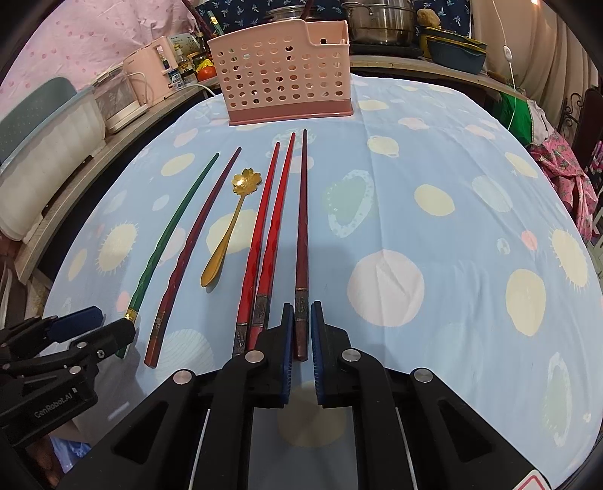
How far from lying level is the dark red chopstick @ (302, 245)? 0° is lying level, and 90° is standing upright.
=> 0 degrees.
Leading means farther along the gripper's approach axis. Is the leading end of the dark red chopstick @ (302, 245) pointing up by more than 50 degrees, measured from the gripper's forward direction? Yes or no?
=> No.
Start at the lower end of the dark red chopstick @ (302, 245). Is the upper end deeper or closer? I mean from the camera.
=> Deeper.
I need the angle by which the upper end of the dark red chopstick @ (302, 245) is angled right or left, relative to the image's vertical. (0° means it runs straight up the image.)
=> 1 degree right.
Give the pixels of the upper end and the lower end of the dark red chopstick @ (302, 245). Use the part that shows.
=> (304, 129) and (300, 361)
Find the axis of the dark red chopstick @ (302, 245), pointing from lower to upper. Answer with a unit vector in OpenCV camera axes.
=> [0.02, -0.80, 0.60]
